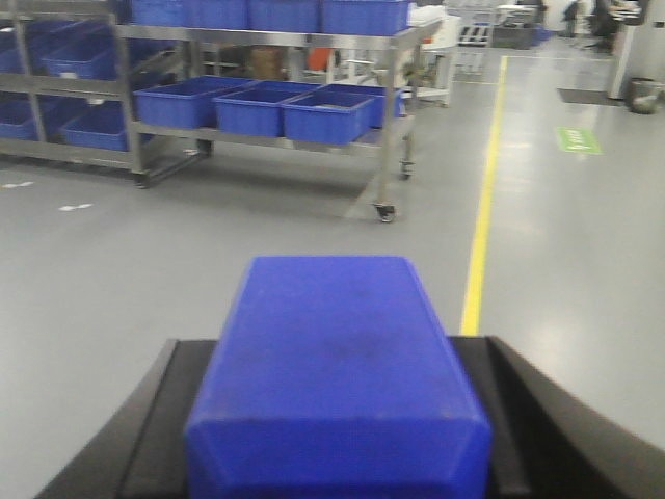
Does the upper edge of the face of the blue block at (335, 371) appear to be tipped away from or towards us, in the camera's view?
Away
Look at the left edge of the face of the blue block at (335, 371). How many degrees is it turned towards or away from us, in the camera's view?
Away by 2°
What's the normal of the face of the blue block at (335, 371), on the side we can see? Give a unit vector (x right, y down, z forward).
x=-0.02, y=-0.91, z=-0.42
